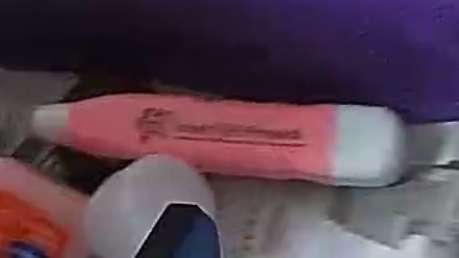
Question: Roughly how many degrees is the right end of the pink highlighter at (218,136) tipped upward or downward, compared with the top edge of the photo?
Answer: 6° downward

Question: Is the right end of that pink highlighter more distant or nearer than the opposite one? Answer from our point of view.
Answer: nearer

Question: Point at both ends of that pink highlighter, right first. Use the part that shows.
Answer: (405,153) and (32,113)

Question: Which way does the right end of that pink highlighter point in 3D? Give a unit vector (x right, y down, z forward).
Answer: (0.93, 0.09, -0.35)

